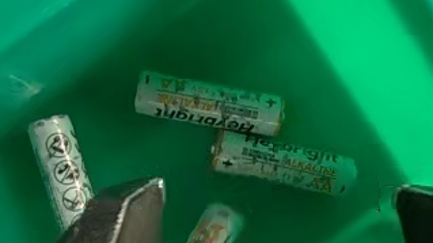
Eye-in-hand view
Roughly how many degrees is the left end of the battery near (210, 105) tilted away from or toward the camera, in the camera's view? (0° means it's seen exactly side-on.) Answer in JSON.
{"direction": "toward", "degrees": 1}
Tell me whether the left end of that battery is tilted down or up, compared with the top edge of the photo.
Up.
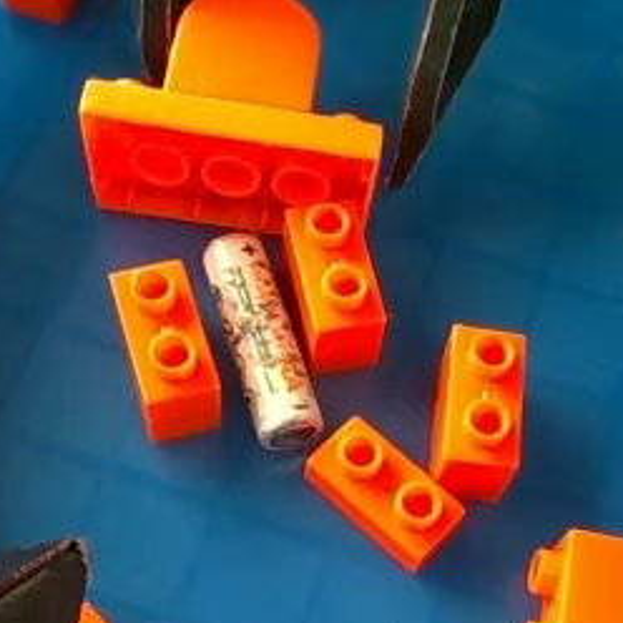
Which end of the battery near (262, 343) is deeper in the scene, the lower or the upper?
Upper.
